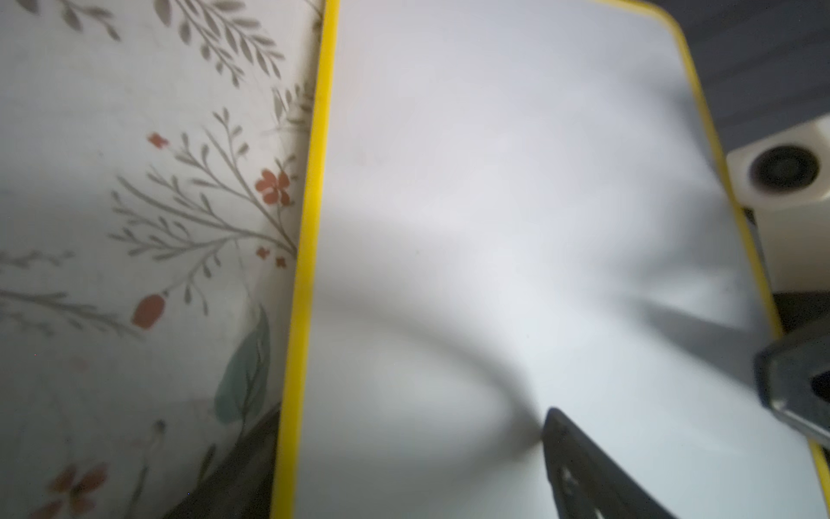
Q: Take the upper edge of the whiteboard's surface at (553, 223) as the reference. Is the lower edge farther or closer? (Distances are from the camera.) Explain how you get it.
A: Normal (right, down, forward): [0.16, -0.24, -0.96]
Result: closer
